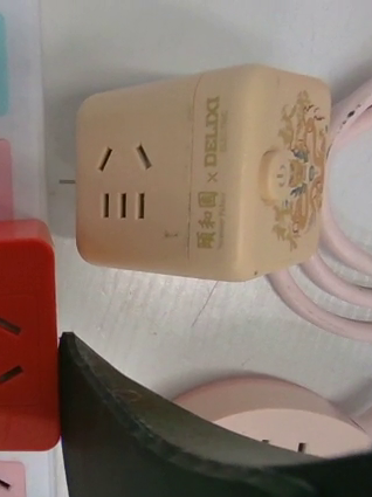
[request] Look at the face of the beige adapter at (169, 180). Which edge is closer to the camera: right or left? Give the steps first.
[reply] Normal (right, down, forward): (-0.50, 0.09, -0.86)
Result: right
